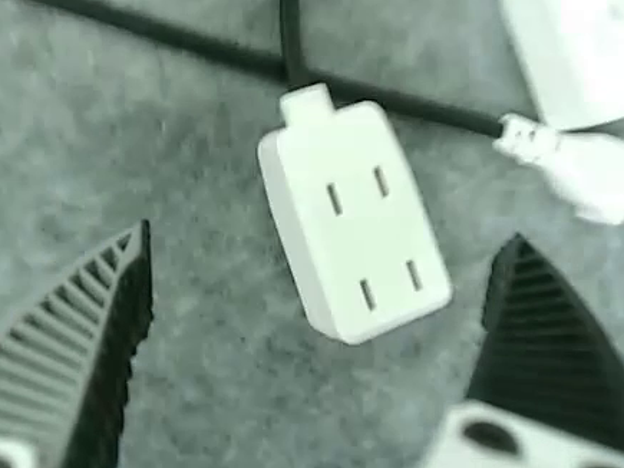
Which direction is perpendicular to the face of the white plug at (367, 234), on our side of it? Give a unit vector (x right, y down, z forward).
(0.31, 0.08, -0.95)
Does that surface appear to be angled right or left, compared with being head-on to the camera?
Right
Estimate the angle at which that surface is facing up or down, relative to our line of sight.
5° down
